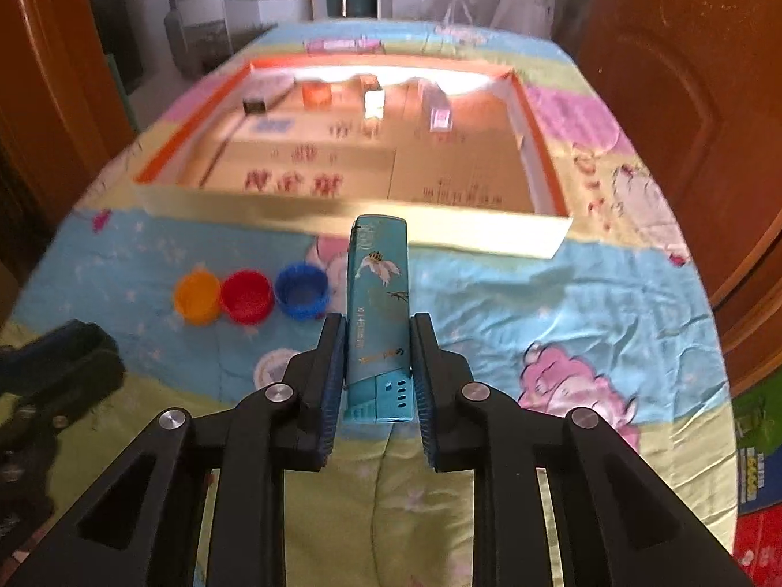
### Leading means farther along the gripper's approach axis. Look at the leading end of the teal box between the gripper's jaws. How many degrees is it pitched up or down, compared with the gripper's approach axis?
40° up

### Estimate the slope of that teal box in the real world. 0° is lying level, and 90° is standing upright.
6°

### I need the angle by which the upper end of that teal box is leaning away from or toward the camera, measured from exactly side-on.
23° away

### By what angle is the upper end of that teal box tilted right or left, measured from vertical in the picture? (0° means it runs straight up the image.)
2° left

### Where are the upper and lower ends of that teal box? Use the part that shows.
<375, 215> and <381, 422>

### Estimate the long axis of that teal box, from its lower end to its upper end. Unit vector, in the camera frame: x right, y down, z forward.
x=-0.05, y=-0.91, z=0.42

